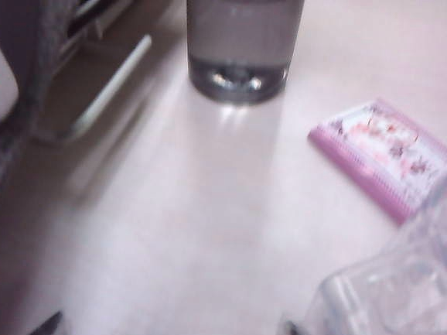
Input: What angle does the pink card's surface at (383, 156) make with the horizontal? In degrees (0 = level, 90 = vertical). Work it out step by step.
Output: Normal (right, down, forward): [0.06, -0.66, -0.74]
Up: [0.05, -0.63, -0.77]
Result: 2 degrees.
